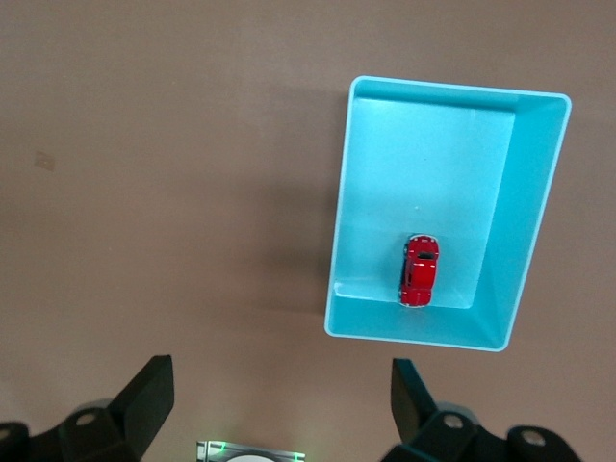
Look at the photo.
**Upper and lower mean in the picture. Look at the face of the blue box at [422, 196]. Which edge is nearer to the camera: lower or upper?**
Upper

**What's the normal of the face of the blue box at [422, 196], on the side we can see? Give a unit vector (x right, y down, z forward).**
[-0.07, 0.26, -0.96]

